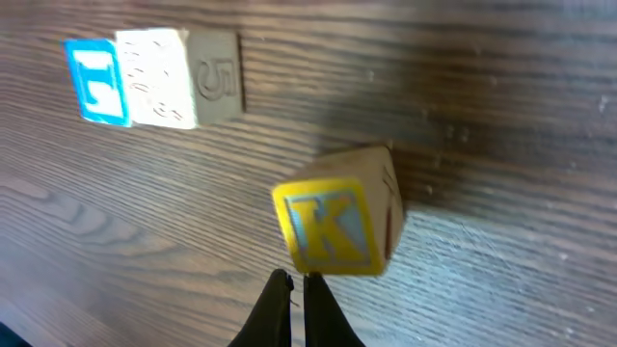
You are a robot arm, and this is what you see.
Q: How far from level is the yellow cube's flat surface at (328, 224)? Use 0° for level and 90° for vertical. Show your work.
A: Normal (right, down, forward): (-0.38, 0.30, -0.88)
Up: (-0.44, 0.33, -0.83)
Result: 5 degrees
